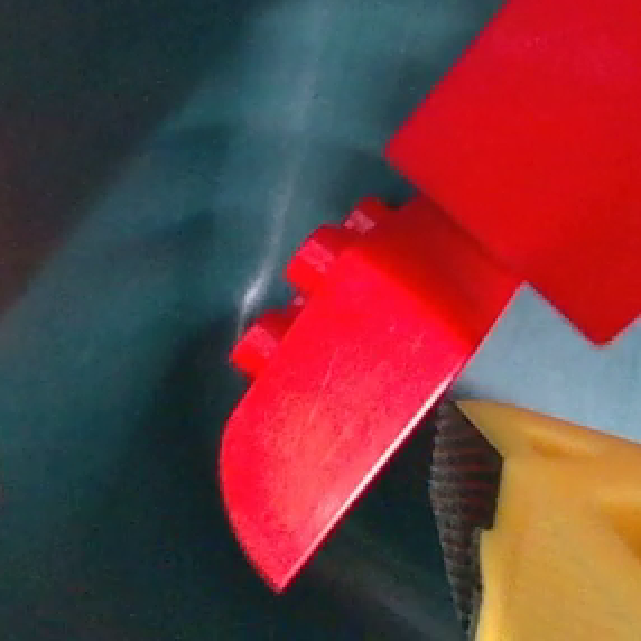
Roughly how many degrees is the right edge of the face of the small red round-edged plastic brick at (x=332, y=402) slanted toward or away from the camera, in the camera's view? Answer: toward the camera by 27°
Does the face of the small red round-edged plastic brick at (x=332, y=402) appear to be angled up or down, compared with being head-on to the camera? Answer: down
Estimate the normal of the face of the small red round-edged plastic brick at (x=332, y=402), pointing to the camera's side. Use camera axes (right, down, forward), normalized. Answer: x=-0.43, y=0.27, z=-0.86
